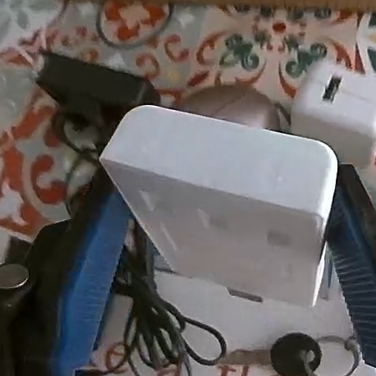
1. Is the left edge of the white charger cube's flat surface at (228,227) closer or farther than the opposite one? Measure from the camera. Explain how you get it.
Normal (right, down, forward): x=-0.31, y=0.84, z=-0.44
Result: Farther
